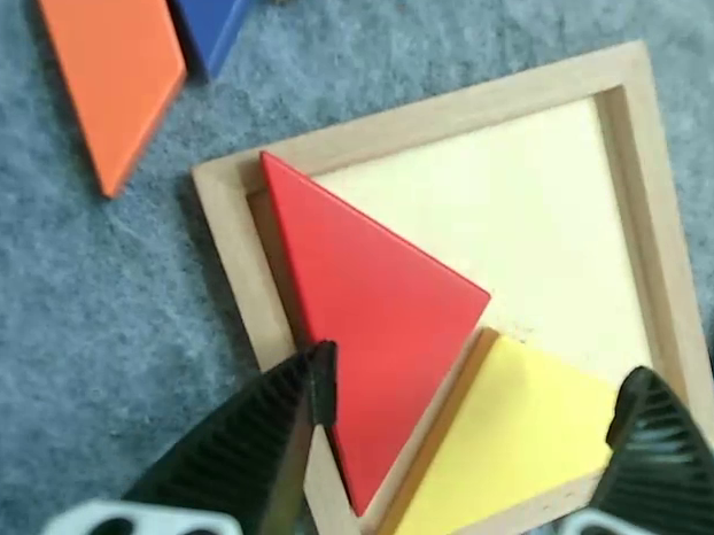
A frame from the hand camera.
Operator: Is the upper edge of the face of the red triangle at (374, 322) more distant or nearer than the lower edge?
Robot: Nearer
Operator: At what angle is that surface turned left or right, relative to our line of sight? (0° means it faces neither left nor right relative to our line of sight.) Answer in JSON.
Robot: {"direction": "right", "degrees": 13}
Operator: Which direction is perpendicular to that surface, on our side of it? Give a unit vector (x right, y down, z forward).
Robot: x=0.18, y=0.22, z=-0.96
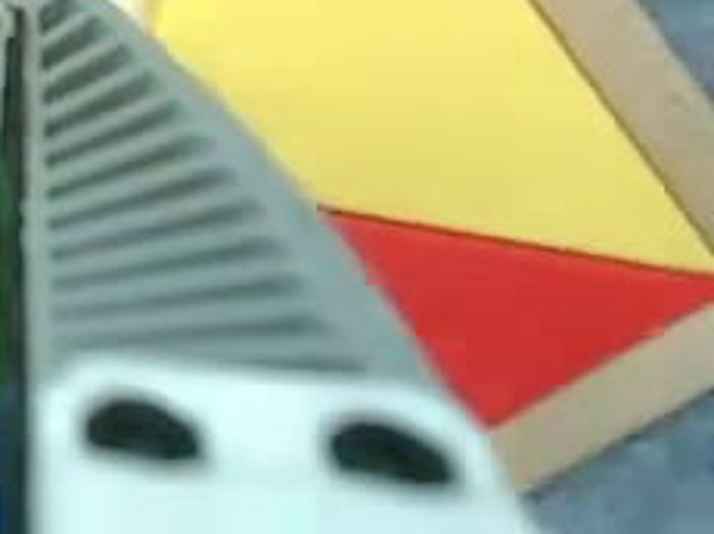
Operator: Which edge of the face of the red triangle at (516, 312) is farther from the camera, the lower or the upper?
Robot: The lower edge
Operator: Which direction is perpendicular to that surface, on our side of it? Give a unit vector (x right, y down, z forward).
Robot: x=0.28, y=0.45, z=-0.85
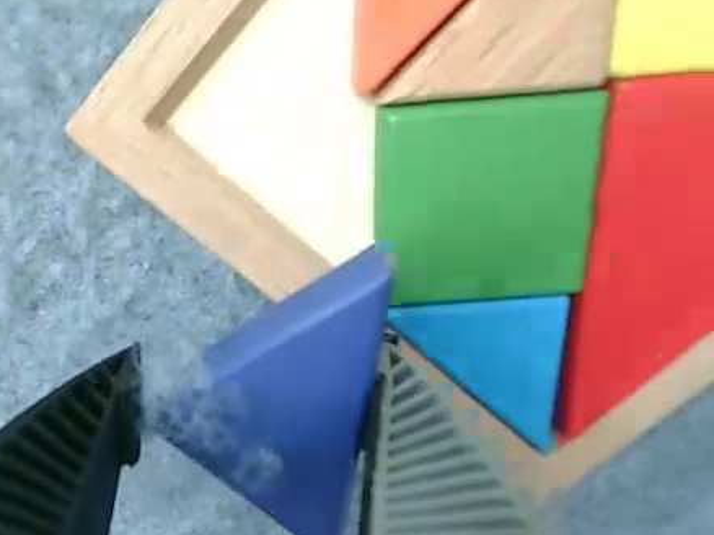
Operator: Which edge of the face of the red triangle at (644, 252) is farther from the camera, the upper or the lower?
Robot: The lower edge
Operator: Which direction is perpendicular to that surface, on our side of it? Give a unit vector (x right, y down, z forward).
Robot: x=0.17, y=0.41, z=-0.90
